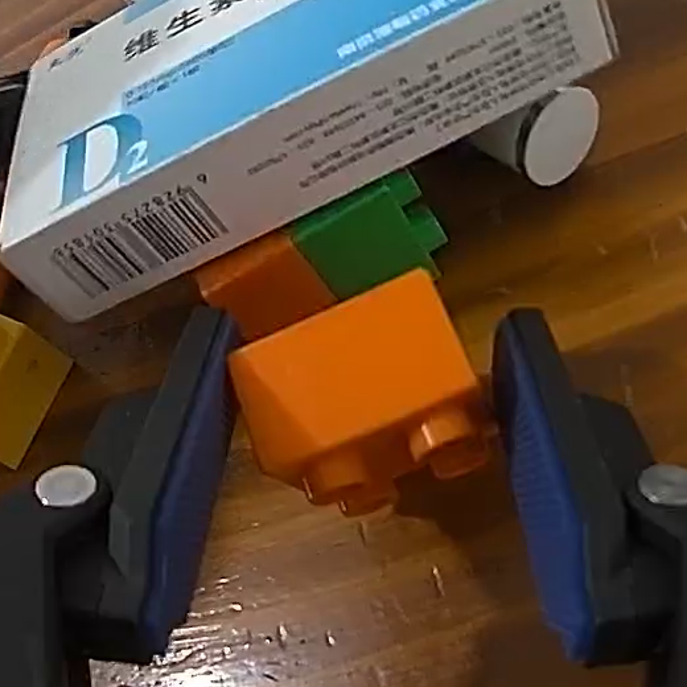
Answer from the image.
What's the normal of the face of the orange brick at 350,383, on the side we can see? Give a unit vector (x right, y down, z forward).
(-0.25, -0.31, -0.92)

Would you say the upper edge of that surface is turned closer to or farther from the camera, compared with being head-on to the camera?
farther from the camera

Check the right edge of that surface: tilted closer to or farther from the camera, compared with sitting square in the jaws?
closer to the camera

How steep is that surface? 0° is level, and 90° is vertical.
13 degrees

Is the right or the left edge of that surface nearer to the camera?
the right edge

